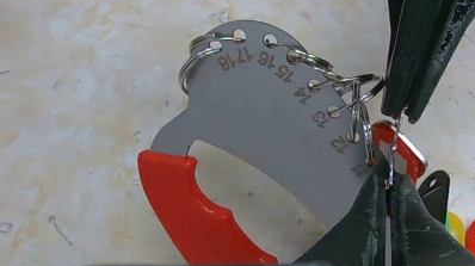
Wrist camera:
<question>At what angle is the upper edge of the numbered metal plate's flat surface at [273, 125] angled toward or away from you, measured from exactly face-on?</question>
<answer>Toward me by 23 degrees</answer>
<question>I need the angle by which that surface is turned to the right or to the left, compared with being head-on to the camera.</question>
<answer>To the left by 20 degrees</answer>
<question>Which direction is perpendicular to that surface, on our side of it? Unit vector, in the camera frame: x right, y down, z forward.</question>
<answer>[-0.38, 0.39, -0.84]</answer>
